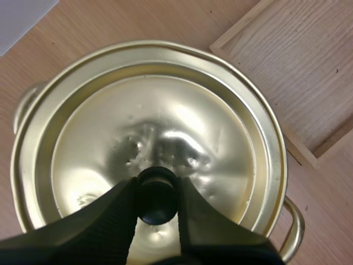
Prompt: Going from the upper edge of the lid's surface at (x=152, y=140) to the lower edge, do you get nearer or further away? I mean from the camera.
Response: further away

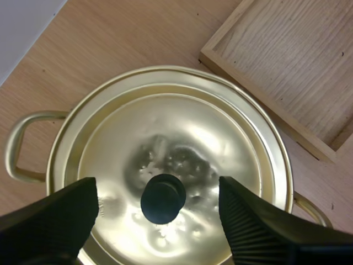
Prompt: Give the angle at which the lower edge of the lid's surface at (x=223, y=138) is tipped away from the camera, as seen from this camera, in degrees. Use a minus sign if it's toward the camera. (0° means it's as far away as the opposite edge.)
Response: 2

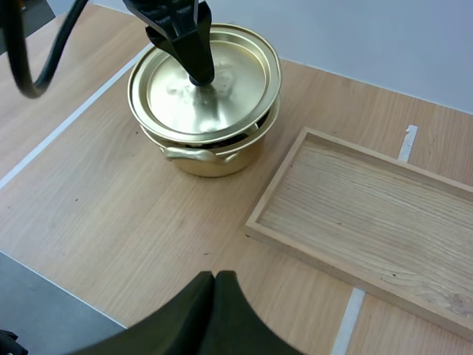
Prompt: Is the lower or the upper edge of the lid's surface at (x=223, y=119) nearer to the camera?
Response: lower

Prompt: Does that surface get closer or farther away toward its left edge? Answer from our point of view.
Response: farther away

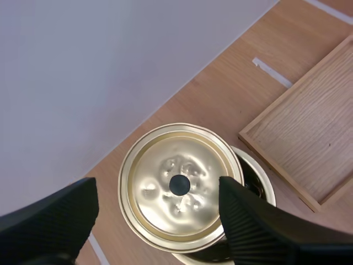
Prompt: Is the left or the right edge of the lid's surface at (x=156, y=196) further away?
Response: left

